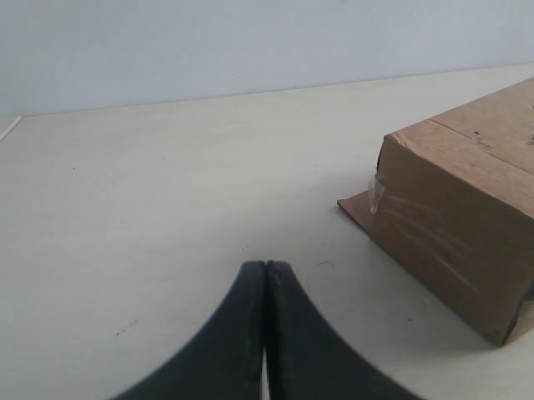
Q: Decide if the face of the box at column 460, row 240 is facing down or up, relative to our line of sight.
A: Down
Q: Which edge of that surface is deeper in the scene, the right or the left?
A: The left edge
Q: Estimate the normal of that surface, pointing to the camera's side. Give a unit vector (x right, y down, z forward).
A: (-0.88, 0.32, -0.35)
